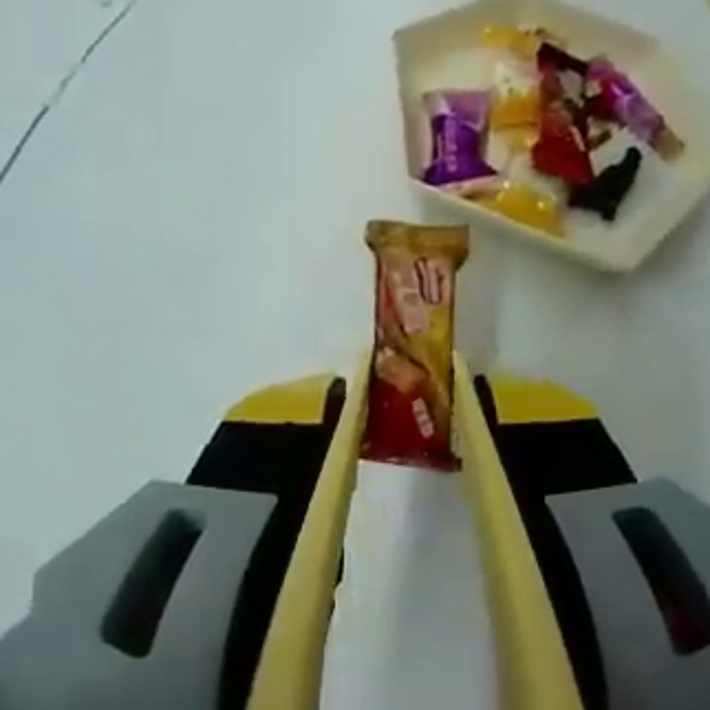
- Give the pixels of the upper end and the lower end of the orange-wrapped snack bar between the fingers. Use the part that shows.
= (415, 221) and (409, 468)
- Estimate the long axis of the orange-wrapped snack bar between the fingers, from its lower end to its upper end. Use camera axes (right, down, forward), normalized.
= (0.08, -0.95, 0.30)
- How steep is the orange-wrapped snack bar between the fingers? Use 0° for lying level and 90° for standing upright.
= 5°
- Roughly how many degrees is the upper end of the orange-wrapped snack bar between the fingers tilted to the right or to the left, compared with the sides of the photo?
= right by 2°
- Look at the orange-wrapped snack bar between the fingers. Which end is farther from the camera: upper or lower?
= upper
